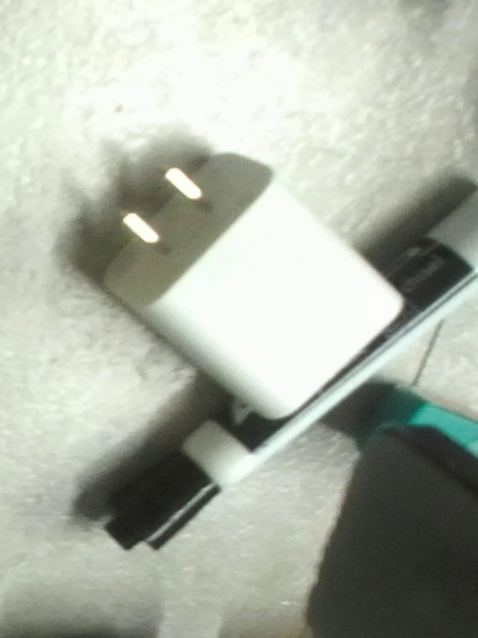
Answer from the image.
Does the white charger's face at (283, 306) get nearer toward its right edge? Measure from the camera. No
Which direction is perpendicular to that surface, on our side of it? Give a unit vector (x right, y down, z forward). (0.53, 0.37, -0.77)
